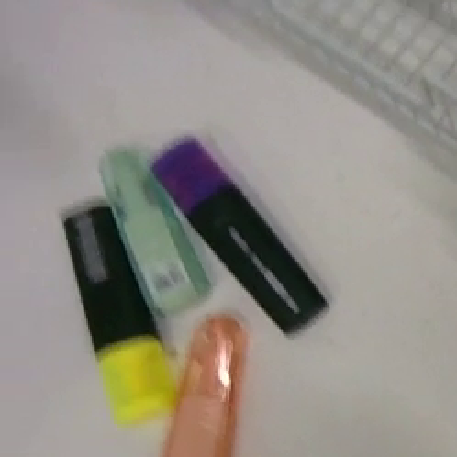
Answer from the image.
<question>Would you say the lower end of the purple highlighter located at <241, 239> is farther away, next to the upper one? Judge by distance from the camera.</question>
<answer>No</answer>
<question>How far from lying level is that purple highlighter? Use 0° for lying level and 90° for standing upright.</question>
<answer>3°</answer>
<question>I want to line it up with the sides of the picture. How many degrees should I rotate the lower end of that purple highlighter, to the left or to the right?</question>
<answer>Turn it 39° left</answer>
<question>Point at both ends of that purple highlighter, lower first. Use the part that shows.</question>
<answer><308, 322> and <168, 147></answer>
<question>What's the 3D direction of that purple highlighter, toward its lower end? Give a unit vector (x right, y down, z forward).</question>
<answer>(0.52, 0.72, -0.46)</answer>
